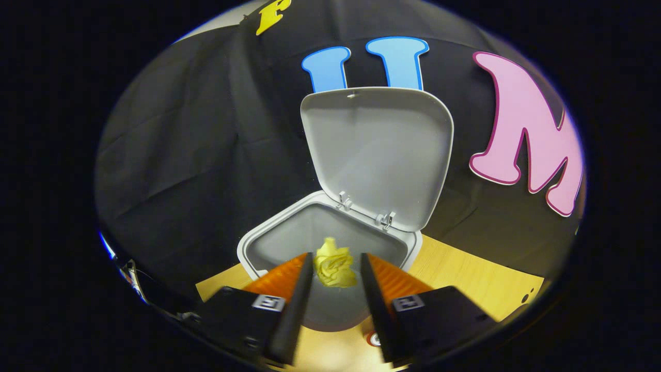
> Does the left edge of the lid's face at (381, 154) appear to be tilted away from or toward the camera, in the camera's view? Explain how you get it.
Normal (right, down, forward): (-0.71, 0.50, -0.50)
Result: Away
